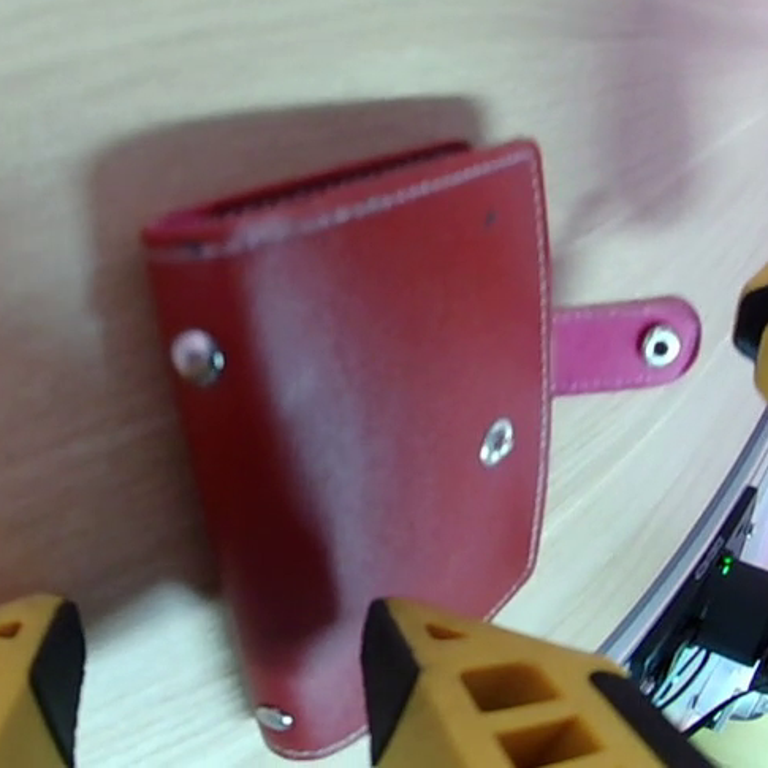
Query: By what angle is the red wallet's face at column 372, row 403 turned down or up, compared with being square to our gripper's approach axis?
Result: 17 degrees up
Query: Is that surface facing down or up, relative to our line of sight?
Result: Down
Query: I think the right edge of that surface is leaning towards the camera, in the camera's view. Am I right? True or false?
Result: False
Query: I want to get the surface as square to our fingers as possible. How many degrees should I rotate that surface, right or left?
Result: Turn it 31 degrees left
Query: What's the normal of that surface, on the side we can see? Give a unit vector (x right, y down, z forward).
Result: (0.70, 0.26, -0.67)
